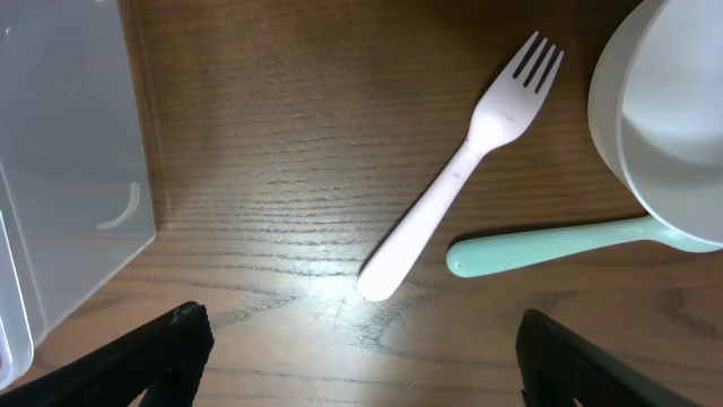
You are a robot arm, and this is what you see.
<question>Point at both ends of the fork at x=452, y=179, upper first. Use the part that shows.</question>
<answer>x=552, y=41 and x=366, y=298</answer>
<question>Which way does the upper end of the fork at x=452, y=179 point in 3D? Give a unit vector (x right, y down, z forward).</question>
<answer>[0.50, -0.79, -0.37]</answer>
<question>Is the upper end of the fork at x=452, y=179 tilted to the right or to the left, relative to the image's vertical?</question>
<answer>Right</answer>
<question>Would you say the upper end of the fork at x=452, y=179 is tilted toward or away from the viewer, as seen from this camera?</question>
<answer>Toward</answer>
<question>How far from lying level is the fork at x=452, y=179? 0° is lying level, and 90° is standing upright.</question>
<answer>3 deg</answer>
